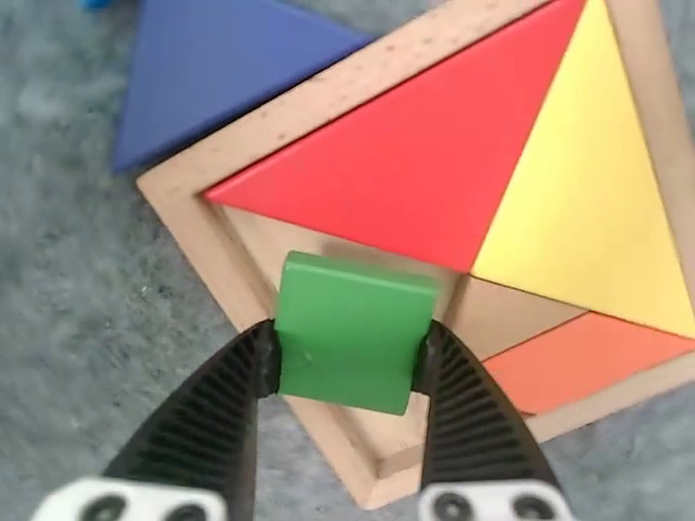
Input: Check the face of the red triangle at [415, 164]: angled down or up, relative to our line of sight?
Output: down
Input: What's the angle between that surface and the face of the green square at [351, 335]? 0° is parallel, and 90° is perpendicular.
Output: 6°
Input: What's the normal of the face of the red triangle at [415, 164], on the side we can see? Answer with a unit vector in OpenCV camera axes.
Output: x=0.05, y=0.37, z=-0.93
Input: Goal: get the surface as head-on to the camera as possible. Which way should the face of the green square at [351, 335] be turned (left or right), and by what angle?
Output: turn it 3° right
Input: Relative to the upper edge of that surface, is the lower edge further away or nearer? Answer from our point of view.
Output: further away
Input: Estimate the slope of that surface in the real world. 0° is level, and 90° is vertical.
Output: 7°
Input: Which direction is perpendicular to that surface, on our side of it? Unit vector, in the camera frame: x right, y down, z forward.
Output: x=-0.06, y=0.37, z=-0.93
